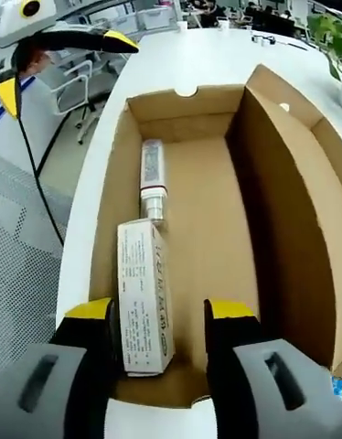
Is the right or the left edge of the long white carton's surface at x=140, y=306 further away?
left

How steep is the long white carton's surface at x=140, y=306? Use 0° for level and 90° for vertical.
6°

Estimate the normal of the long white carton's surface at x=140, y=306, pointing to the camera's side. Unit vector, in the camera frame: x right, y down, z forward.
x=-0.10, y=-0.52, z=-0.85

